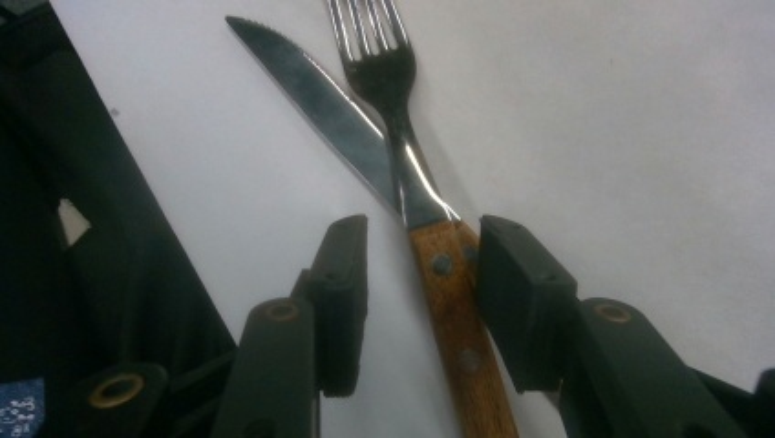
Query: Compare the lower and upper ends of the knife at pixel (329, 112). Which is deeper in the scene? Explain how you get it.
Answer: Ends: lower (409, 202); upper (236, 7)
Axis, upper to lower (right, down, forward): x=0.65, y=0.75, z=-0.14
Result: upper
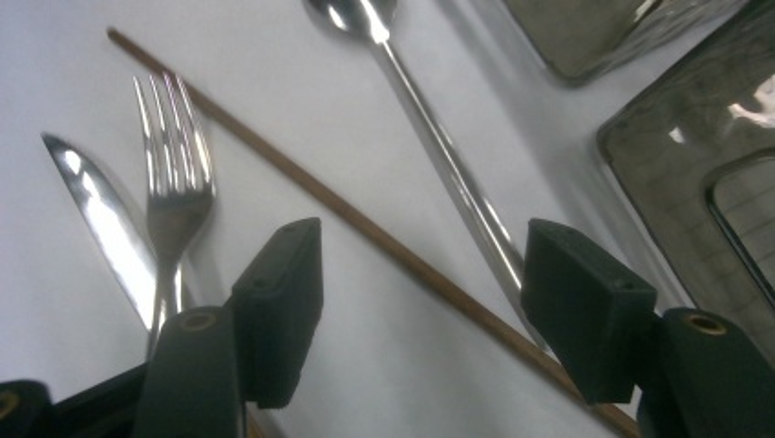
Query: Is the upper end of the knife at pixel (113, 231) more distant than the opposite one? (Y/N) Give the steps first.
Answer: Ends: upper (60, 130); lower (161, 323)
Axis, lower to upper (right, down, forward): x=-0.55, y=-0.81, z=0.18
Result: Y
